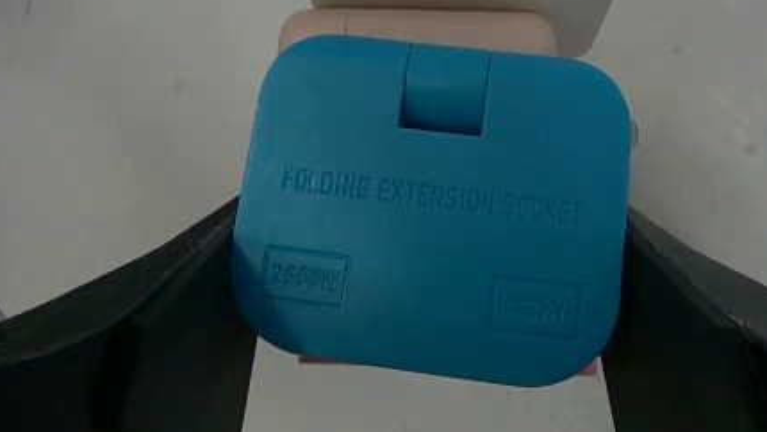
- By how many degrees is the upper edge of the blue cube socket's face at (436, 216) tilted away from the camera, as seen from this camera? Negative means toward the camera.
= 6
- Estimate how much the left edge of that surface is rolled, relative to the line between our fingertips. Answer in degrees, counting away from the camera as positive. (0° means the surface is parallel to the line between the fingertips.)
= 2
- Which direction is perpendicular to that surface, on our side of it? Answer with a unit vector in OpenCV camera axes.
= x=-0.10, y=-0.10, z=-0.99
